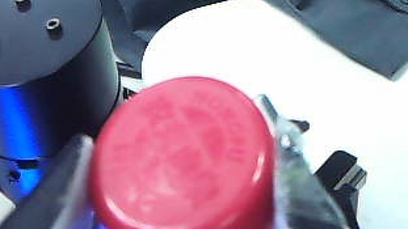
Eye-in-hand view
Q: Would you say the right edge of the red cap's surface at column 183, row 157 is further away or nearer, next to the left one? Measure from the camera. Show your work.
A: Normal (right, down, forward): [-0.11, -0.61, -0.79]
Result: Nearer.
